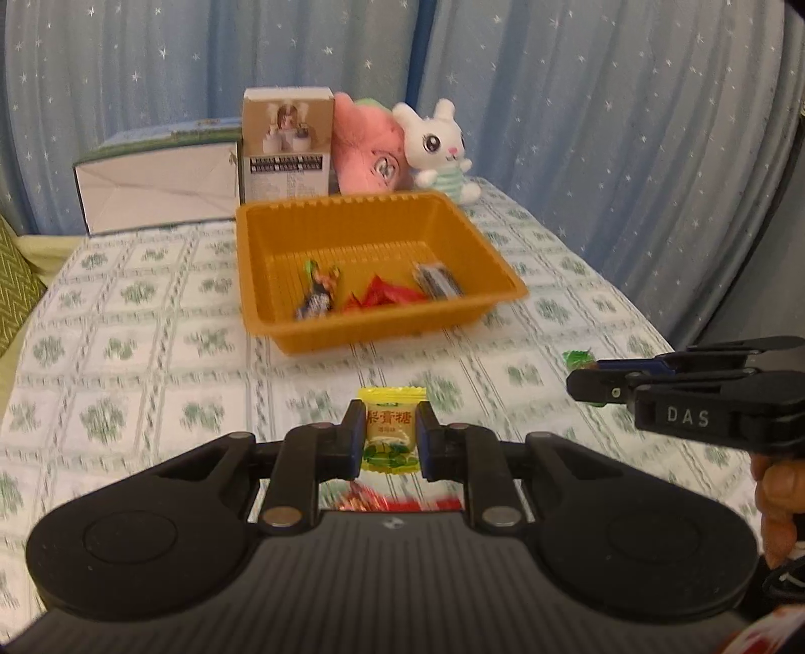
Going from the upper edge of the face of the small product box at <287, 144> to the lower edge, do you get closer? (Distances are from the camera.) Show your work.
Normal (right, down, forward): [0.30, 0.65, -0.70]
Result: no
